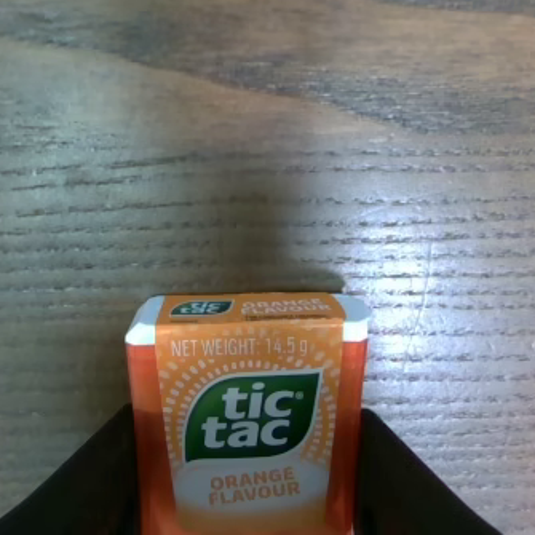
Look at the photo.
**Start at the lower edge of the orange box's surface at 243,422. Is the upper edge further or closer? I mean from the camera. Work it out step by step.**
Normal (right, down, forward): [0.08, 0.18, -0.98]
Result: closer

